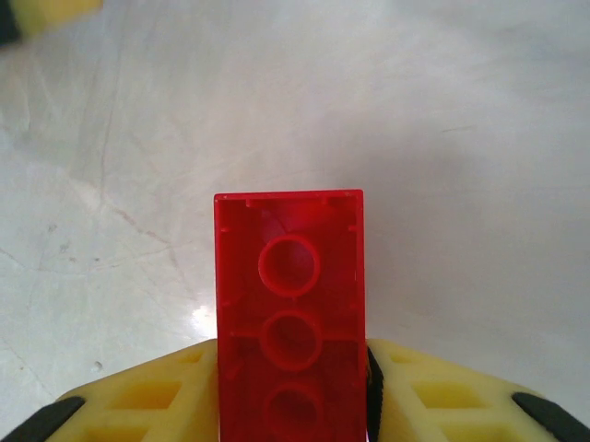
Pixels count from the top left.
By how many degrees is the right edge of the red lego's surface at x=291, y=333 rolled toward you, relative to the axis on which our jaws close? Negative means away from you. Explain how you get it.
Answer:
Normal (right, down, forward): [-0.11, -0.09, -0.99]
Line between the fingertips: [1.00, -0.01, 0.00]
Result: 6
